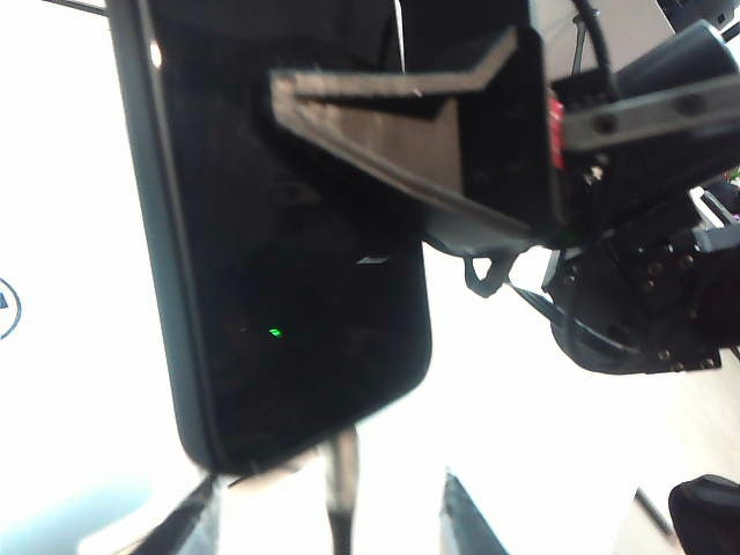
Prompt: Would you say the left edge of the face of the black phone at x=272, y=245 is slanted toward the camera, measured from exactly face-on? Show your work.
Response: Normal (right, down, forward): [0.78, -0.03, -0.63]
Result: yes

